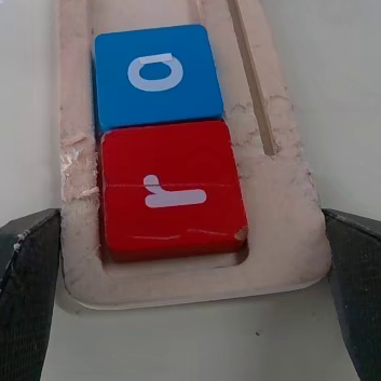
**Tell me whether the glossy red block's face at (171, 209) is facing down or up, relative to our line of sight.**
Up

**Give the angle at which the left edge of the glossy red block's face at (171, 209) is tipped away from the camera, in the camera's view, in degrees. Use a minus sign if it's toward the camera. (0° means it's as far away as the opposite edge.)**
0

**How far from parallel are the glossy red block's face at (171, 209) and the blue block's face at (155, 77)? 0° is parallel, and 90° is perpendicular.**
1°

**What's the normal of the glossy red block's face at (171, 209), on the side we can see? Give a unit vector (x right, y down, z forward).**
[0.03, -0.40, -0.92]

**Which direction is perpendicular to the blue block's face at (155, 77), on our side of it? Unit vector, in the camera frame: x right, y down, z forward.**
[0.04, -0.40, -0.92]

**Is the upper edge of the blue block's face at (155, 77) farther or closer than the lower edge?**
Farther

